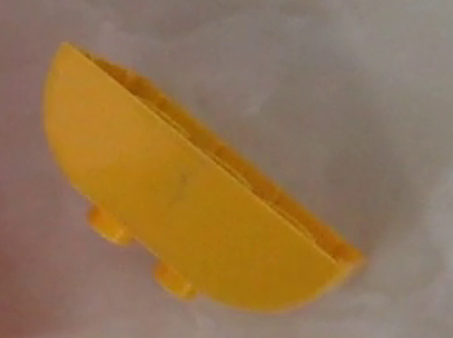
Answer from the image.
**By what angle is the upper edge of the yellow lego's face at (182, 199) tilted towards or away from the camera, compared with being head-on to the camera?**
2 deg away from the camera

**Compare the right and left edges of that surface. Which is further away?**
the left edge

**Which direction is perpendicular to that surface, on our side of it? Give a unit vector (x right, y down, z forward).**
x=-0.31, y=-0.06, z=-0.95

